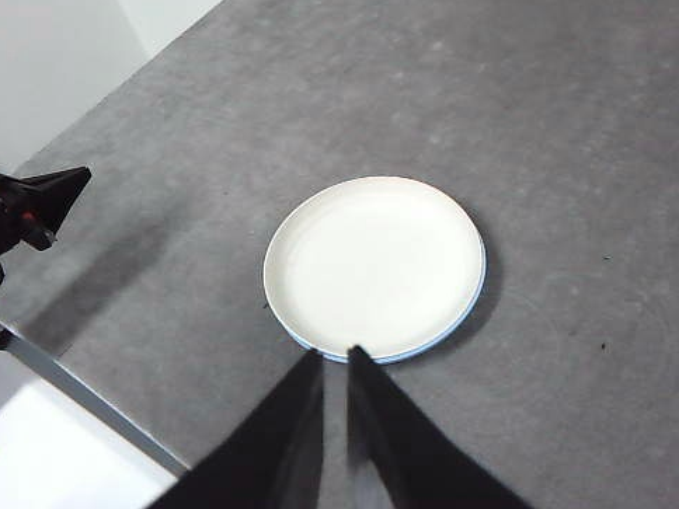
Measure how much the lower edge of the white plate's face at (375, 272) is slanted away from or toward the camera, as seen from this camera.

36 degrees toward

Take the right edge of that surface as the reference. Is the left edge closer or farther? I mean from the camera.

farther

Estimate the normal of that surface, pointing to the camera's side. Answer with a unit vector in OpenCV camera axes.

x=-0.25, y=-0.60, z=-0.76

